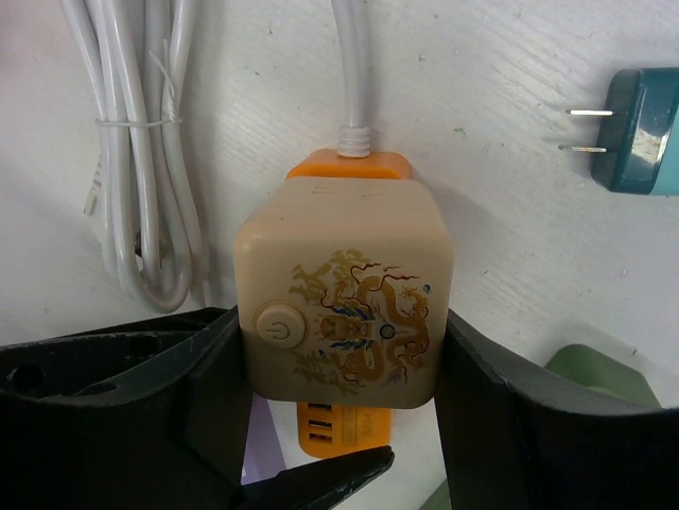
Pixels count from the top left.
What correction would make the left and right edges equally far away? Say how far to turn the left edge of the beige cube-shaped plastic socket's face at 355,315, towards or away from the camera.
0°
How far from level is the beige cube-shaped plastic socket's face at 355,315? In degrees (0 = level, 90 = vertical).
13°
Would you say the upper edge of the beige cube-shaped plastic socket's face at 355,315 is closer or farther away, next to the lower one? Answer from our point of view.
closer
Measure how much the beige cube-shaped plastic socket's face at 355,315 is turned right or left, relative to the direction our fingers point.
1° left
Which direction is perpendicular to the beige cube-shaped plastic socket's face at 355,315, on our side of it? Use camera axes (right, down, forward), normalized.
x=-0.04, y=0.31, z=-0.95
